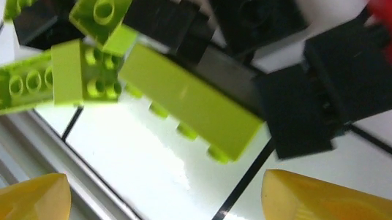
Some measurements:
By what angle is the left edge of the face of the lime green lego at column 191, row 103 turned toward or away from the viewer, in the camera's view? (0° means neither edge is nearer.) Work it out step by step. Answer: Normal (right, down, forward): [-0.30, 0.01, -0.95]
Result: 18 degrees away
